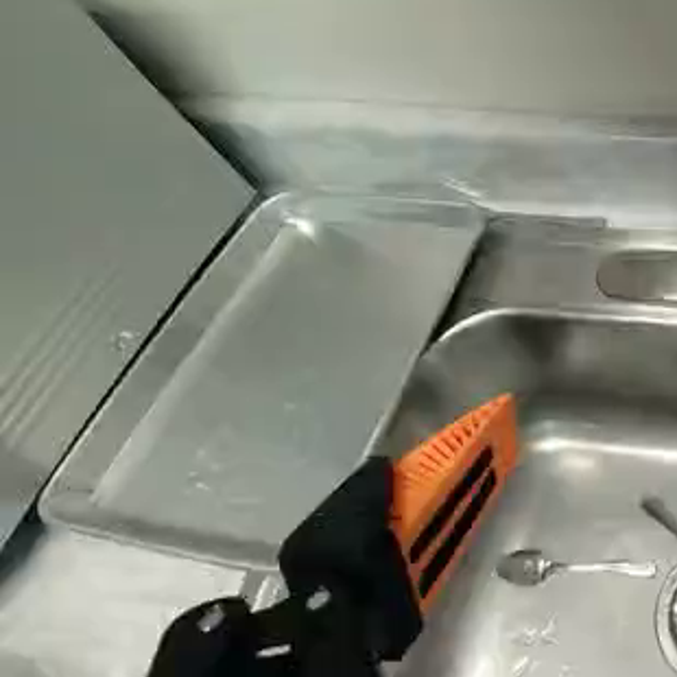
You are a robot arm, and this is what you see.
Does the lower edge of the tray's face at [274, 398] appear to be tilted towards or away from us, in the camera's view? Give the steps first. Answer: Normal (right, down, forward): (-0.50, -0.50, -0.70)
Result: towards us
